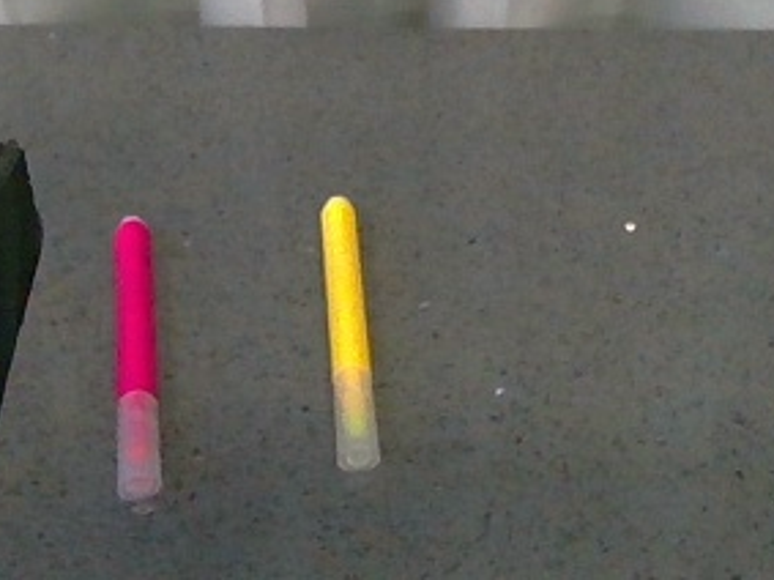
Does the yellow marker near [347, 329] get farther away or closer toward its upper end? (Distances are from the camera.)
farther away
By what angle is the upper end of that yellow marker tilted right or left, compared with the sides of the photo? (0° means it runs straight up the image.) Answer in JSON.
{"direction": "left", "degrees": 5}
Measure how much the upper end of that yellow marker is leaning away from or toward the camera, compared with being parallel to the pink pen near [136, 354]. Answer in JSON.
{"direction": "none", "degrees": 0}
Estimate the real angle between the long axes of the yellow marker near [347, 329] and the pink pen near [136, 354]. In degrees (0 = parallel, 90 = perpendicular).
7°
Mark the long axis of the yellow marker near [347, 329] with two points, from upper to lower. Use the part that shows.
[336, 197] and [359, 470]
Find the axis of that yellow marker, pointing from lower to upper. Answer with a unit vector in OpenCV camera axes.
(-0.10, -0.77, 0.62)
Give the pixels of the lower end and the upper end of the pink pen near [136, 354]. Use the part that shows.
[141, 502] and [132, 217]
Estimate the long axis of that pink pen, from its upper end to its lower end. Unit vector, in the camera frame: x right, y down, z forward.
(0.21, 0.76, -0.61)
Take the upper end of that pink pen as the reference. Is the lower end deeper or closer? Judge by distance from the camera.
closer
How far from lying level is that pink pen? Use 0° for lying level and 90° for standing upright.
5°
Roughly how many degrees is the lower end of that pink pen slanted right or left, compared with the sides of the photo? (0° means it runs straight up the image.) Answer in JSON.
{"direction": "right", "degrees": 2}
